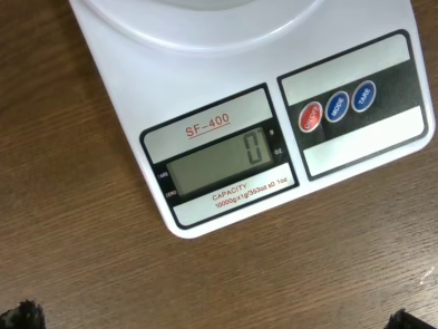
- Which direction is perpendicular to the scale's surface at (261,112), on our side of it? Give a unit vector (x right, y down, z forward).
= (0.06, 0.15, -0.99)
